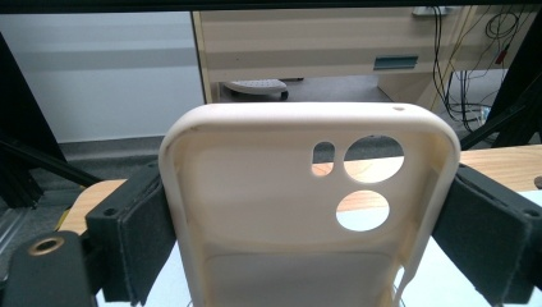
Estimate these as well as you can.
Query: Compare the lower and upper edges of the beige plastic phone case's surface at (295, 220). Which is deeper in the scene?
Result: lower
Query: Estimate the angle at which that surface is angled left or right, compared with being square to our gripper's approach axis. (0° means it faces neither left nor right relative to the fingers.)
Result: right by 3°
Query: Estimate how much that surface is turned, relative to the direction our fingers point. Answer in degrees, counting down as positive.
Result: 10
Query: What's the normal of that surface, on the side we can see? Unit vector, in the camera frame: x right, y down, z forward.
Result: x=0.05, y=0.48, z=-0.87
